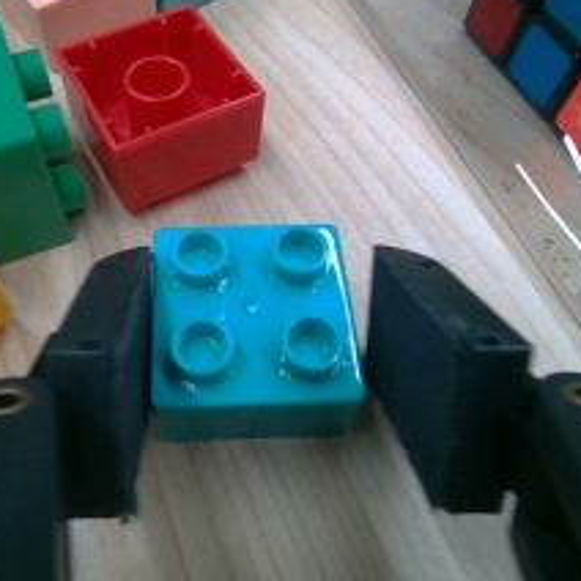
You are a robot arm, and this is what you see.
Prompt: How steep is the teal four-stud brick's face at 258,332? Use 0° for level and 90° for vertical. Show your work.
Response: Normal (right, down, forward): [0.08, -0.48, -0.87]
Up: [0.11, -0.47, -0.87]
Result: 2 degrees

